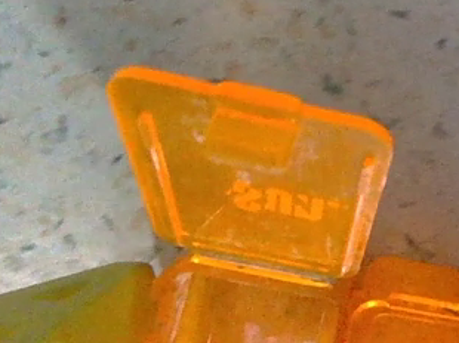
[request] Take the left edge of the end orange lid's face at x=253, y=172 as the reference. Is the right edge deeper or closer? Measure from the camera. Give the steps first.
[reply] Normal (right, down, forward): (-0.28, 0.44, -0.85)
Result: closer
